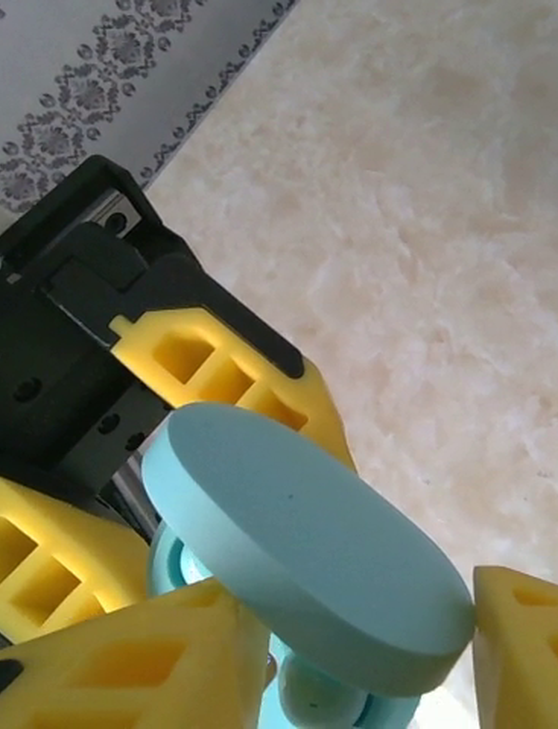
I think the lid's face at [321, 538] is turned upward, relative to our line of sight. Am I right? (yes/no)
yes
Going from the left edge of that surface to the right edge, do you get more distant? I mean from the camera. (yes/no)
yes
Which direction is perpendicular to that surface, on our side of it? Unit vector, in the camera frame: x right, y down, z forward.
x=0.47, y=-0.80, z=-0.37
